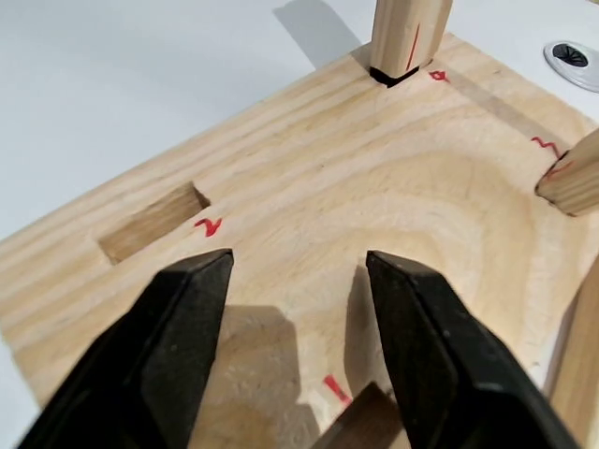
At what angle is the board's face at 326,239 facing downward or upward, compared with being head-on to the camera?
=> 26 degrees up
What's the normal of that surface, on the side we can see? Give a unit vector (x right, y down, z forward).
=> x=0.02, y=-0.48, z=-0.88
